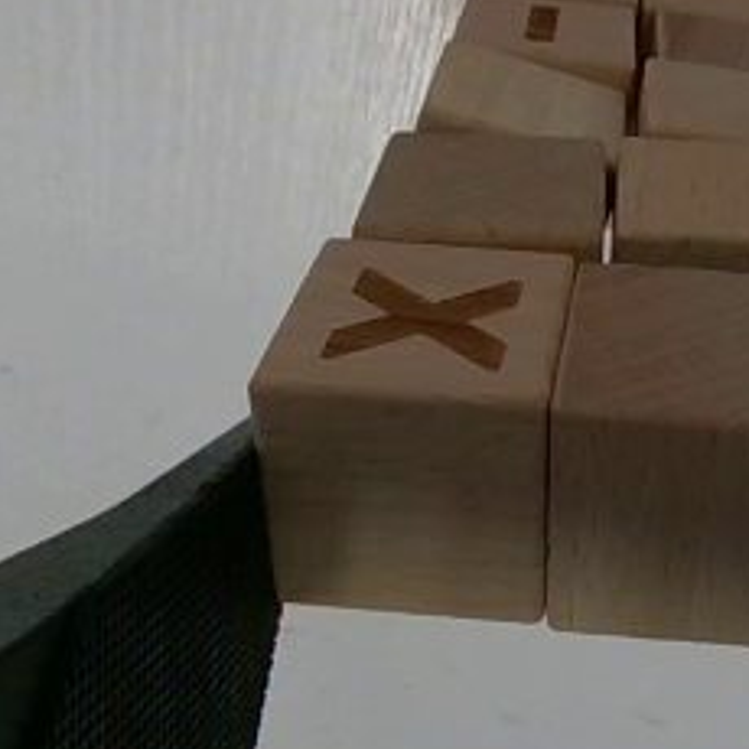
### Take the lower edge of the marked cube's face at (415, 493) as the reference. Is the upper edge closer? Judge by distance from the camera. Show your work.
Normal (right, down, forward): (-0.21, 0.54, -0.81)
Result: yes

